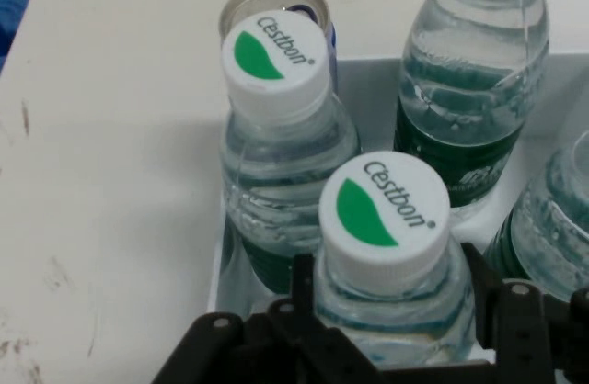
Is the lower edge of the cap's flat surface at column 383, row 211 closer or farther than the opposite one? Closer
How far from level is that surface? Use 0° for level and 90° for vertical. 9°
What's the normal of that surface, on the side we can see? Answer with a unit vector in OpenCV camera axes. [-0.15, -0.59, -0.79]
